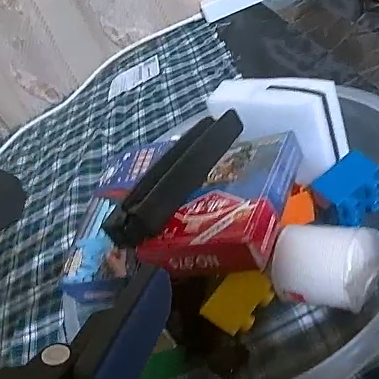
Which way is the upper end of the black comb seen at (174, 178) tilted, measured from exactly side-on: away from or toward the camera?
away from the camera
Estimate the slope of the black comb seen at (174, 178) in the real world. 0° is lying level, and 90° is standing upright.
9°
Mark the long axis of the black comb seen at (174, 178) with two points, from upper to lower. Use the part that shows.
(235, 111) and (115, 246)
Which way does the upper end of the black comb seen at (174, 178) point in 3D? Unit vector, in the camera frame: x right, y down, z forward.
(0.53, -0.63, 0.57)
